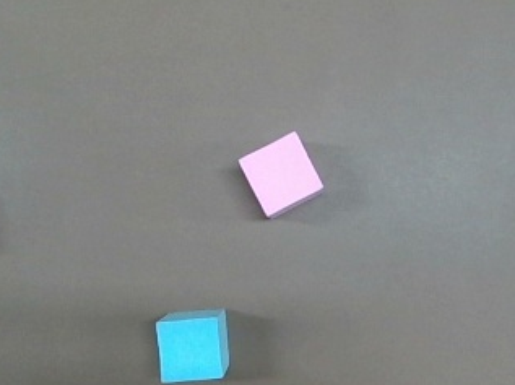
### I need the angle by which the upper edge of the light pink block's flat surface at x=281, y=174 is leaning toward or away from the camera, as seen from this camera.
4° away

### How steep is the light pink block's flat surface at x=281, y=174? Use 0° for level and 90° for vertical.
1°

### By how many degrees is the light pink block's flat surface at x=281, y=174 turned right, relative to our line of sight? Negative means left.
-4

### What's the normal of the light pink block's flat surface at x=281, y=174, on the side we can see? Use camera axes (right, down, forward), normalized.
(-0.10, -0.05, -0.99)

